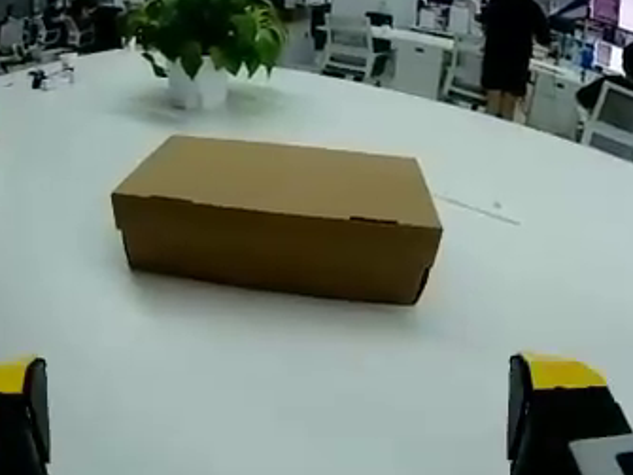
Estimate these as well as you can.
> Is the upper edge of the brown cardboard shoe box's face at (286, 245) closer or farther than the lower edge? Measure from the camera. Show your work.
Normal (right, down, forward): [-0.07, 0.58, -0.81]
Result: Closer.
